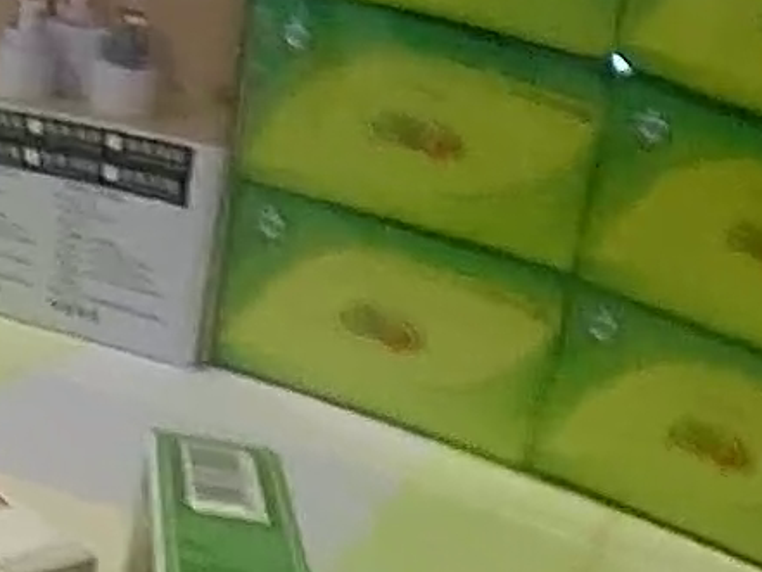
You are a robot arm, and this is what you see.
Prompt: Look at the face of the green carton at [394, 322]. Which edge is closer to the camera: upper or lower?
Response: upper

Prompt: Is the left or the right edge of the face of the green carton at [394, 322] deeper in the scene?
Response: left

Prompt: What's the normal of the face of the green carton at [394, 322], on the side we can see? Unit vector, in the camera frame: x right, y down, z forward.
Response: [-0.23, 0.17, -0.96]

